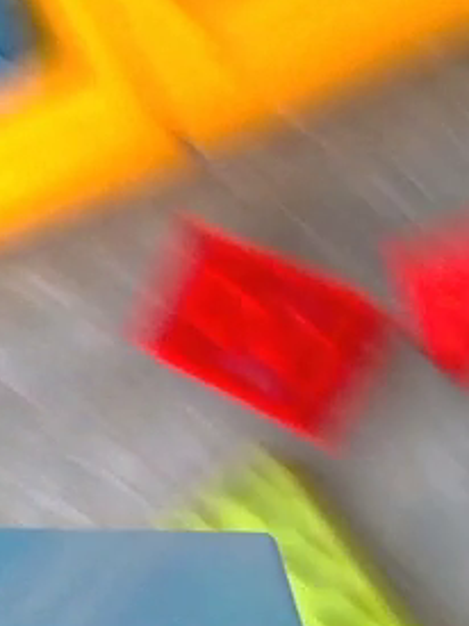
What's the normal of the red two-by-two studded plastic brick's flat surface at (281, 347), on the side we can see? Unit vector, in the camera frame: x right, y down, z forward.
[-0.36, -0.12, -0.92]
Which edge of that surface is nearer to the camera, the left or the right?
right
